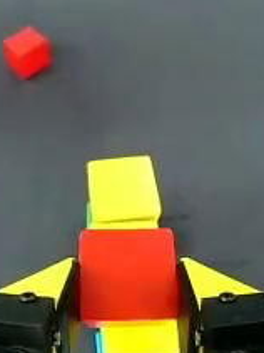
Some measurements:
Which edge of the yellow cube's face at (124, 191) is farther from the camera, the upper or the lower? Upper
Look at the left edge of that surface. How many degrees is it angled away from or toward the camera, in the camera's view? Toward by 3°
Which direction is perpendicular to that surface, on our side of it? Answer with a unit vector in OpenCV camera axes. (0.06, -0.44, -0.90)
